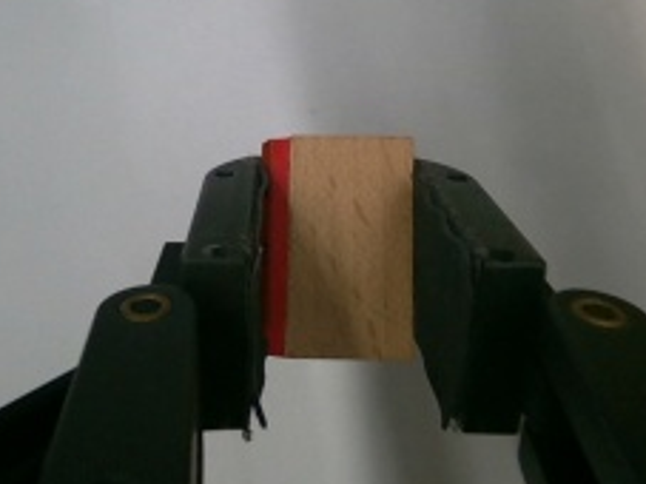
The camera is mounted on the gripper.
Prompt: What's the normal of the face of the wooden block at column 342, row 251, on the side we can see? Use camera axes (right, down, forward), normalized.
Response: [0.05, 0.01, -1.00]

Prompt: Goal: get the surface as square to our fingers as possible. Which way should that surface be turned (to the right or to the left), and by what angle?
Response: turn it to the right by 3 deg

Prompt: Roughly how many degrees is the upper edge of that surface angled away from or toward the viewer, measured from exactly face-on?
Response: toward the viewer by 2 deg

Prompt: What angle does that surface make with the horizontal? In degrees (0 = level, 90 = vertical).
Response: 5 deg

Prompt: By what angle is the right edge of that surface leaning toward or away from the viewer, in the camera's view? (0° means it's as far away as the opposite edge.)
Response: away from the viewer by 4 deg

